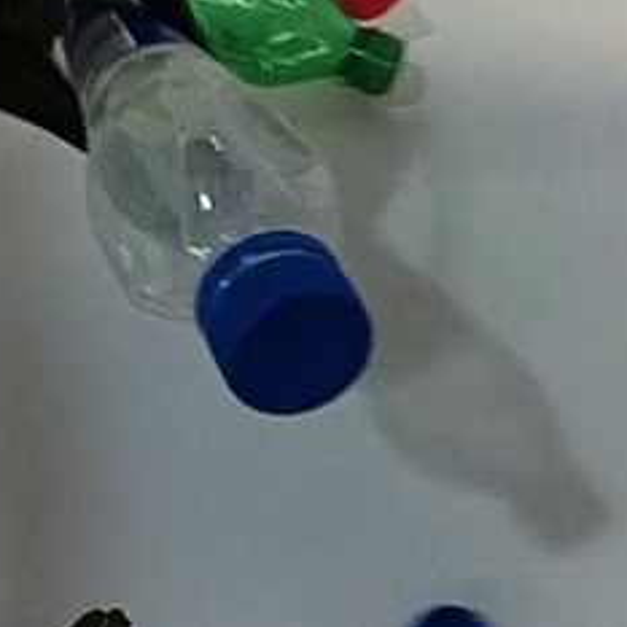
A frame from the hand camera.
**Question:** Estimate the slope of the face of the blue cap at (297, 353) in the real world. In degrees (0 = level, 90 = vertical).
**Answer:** 57°.

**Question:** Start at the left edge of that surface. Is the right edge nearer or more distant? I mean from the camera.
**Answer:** More distant.

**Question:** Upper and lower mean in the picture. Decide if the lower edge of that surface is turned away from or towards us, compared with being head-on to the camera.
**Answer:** Away.

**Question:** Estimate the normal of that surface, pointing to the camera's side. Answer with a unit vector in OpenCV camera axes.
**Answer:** (0.31, 0.55, -0.78)

